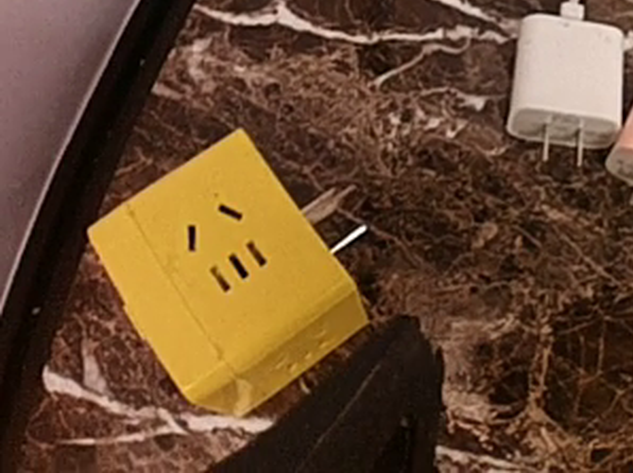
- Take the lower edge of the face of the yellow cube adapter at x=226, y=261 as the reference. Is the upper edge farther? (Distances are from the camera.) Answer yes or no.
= yes
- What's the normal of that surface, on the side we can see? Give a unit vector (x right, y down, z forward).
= (-0.12, -0.29, -0.95)
